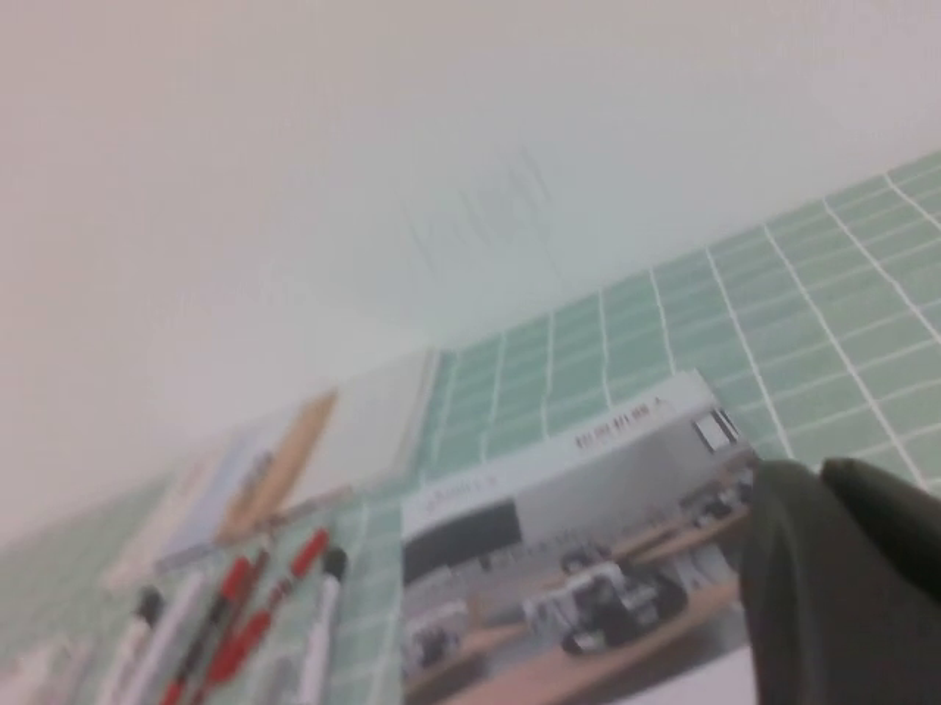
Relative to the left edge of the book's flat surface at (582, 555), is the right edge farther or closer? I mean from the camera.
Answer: Closer.
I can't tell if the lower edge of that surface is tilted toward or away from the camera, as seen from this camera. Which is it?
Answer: Toward the camera.
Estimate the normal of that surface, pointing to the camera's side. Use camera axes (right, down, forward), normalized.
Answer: (-0.45, -0.82, -0.35)
